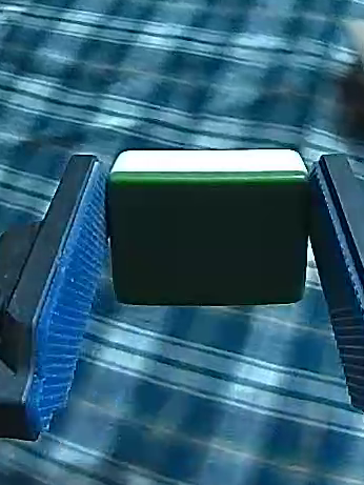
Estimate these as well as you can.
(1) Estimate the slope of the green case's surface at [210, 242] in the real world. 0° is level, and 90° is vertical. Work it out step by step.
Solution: Normal (right, down, forward): [-0.05, 0.57, -0.82]
Up: [-0.18, -0.44, -0.88]
Result: 62°
